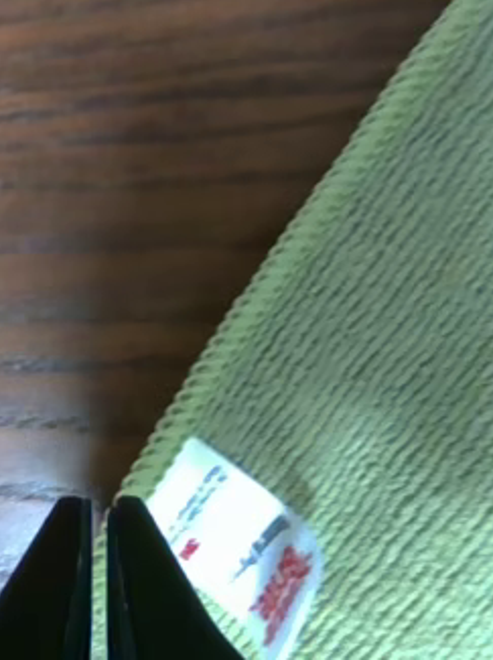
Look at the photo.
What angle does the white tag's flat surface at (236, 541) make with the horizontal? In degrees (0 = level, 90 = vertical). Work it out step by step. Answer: Normal (right, down, forward): [0.09, 0.08, -0.99]
Up: [0.04, 0.10, -0.99]
Result: 4 degrees
